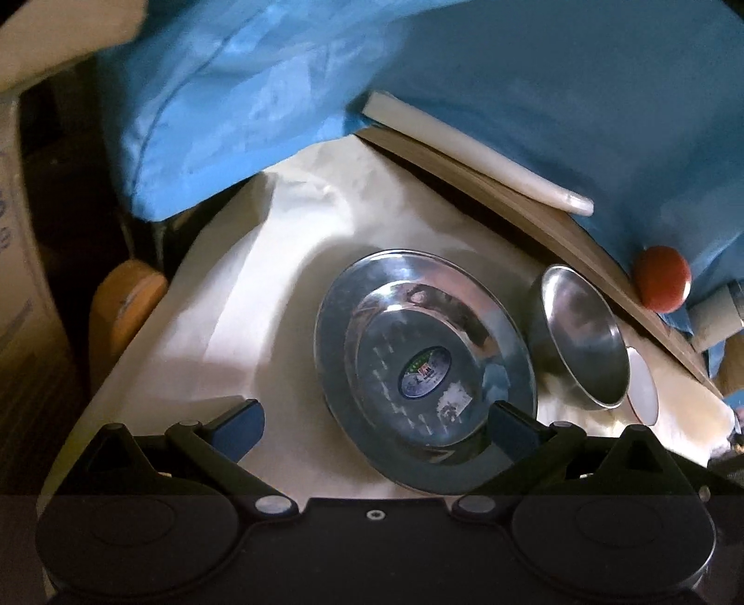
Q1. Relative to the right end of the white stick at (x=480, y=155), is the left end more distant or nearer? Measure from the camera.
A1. nearer

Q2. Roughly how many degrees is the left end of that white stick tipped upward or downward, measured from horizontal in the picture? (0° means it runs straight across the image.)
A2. up by 27 deg

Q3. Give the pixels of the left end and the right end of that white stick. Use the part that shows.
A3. (x=364, y=106) and (x=588, y=220)

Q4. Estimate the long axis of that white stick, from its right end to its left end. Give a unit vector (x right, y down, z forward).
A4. x=-0.92, y=-0.24, z=-0.29

